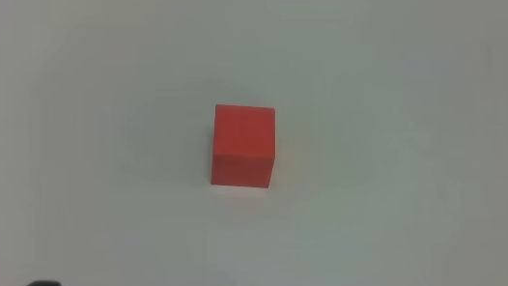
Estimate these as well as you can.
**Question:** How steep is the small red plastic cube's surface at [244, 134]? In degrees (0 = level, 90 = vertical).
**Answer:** 0°

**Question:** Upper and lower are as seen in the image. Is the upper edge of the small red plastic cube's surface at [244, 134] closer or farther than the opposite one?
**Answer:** farther

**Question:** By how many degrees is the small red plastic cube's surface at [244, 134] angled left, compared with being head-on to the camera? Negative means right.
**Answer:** -5

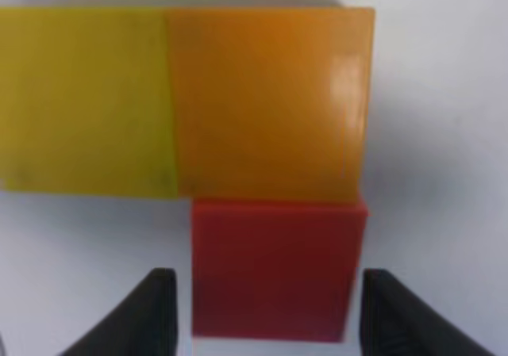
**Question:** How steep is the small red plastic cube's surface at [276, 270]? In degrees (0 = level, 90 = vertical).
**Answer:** 3°

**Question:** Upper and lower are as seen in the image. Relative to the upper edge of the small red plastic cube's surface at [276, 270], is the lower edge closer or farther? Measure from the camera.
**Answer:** farther

